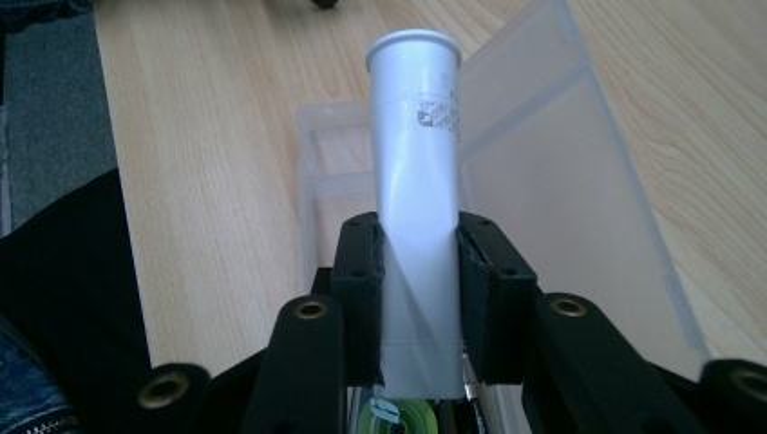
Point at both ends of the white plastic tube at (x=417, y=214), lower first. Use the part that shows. (x=423, y=398) and (x=411, y=29)
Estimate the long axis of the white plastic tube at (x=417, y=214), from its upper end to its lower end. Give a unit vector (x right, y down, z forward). [0.02, 0.99, -0.13]
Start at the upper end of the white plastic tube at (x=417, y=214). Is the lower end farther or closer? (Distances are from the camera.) Closer.
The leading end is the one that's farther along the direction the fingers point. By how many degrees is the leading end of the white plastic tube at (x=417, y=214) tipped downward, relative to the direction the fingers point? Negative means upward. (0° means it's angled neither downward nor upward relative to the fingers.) -65
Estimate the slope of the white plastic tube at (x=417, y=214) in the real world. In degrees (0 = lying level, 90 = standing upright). 14°.
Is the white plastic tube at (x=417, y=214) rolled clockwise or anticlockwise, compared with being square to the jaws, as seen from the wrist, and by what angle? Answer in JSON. {"direction": "anticlockwise", "degrees": 1}
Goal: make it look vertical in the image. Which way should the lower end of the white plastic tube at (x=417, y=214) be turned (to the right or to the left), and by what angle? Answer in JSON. {"turn": "left", "degrees": 2}
